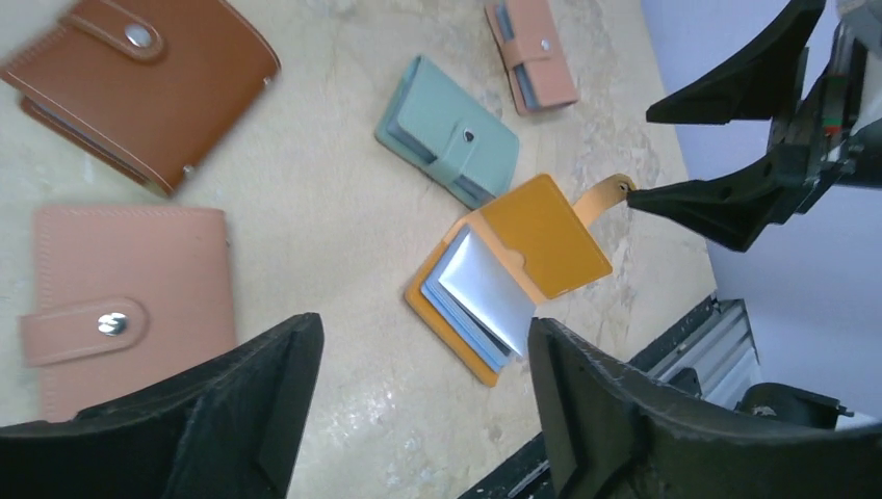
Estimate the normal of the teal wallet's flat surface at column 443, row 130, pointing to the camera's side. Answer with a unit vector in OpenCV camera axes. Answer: [0.62, -0.20, -0.76]
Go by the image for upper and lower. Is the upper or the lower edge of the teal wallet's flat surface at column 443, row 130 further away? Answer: Upper.
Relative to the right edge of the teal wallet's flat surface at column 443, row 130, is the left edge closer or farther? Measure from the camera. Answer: Closer.
